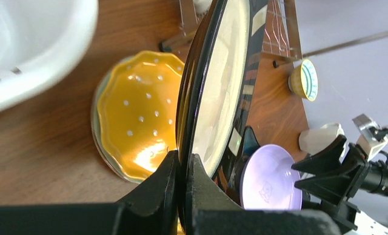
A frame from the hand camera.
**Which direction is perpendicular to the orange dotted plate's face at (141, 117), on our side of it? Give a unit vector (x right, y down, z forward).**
(0.68, -0.05, -0.73)

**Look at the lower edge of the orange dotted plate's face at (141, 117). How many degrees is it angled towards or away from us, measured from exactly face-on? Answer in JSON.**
{"direction": "towards", "degrees": 3}

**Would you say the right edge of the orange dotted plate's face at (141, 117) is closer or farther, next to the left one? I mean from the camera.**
Farther

